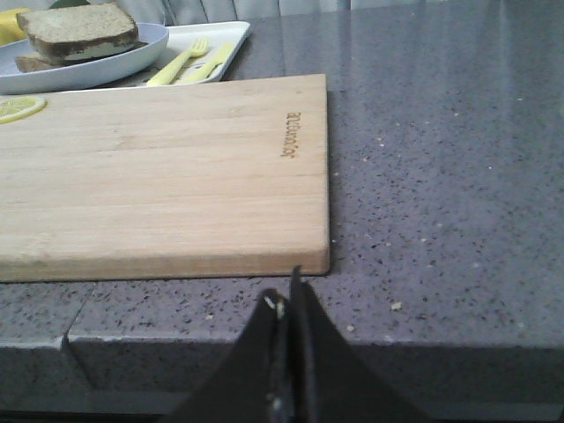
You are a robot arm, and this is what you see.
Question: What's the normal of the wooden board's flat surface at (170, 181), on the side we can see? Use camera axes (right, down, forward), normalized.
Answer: x=-0.10, y=-0.81, z=-0.58

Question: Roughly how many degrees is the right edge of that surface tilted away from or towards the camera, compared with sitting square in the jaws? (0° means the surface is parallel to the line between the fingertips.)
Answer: 4 degrees towards

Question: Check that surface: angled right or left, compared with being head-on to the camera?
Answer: left

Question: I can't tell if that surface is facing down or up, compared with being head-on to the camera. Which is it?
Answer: up

